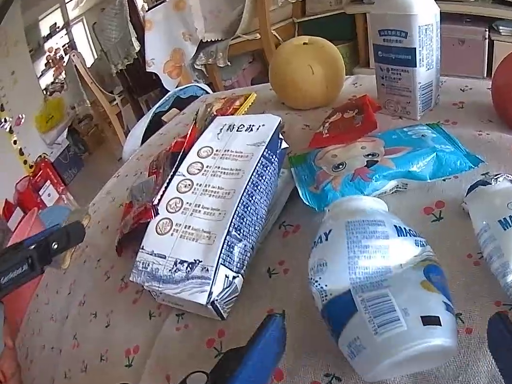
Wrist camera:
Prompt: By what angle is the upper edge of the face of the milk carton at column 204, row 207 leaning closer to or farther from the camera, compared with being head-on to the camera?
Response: 38° farther from the camera

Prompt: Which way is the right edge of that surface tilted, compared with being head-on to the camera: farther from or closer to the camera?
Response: closer to the camera

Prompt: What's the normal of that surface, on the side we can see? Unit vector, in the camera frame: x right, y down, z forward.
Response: (-0.14, -0.63, -0.77)

